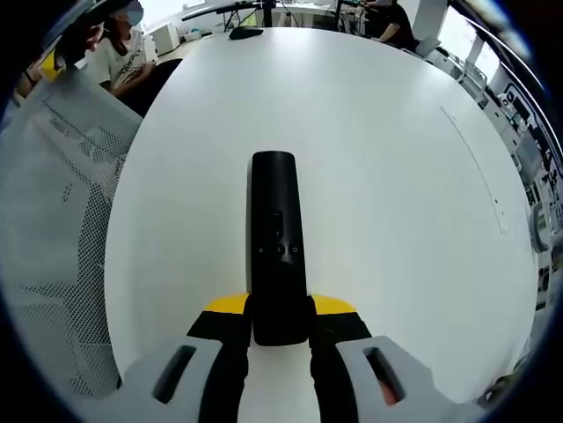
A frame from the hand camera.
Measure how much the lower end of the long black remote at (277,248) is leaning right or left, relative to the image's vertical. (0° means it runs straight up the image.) 4° right
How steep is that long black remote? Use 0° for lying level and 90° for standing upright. 1°
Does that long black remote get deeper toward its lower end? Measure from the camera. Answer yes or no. No
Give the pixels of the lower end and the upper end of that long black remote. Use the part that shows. (283,345) and (271,151)
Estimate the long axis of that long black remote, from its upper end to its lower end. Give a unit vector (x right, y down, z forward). (0.07, 0.92, -0.39)
